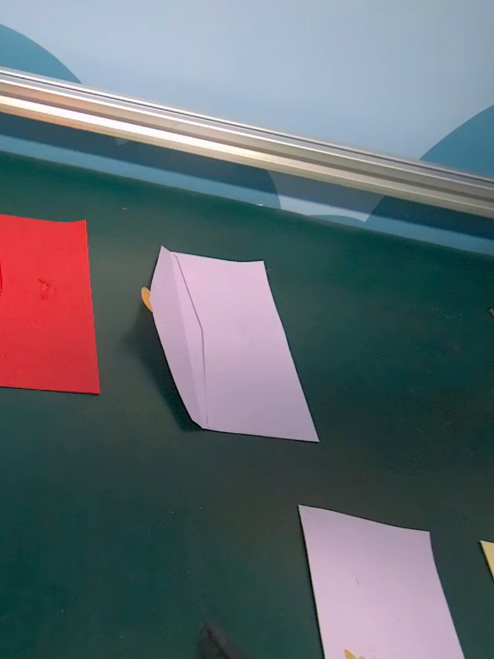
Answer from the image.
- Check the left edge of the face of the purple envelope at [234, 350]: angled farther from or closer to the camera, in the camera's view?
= Closer
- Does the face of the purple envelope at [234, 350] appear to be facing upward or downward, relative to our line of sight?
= Up
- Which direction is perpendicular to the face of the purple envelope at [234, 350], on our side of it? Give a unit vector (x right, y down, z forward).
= x=0.49, y=-0.62, z=-0.61
